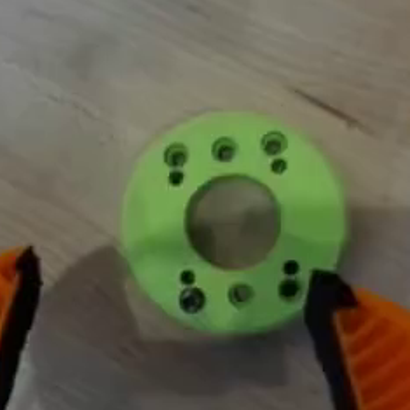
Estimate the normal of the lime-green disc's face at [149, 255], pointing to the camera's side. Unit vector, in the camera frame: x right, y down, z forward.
[-0.06, -0.09, -0.99]
